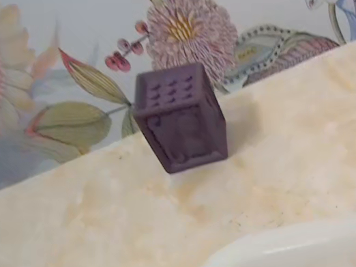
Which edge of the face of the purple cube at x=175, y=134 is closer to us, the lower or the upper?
the upper edge
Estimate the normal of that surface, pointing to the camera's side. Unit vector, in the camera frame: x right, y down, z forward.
x=-0.06, y=0.51, z=-0.86
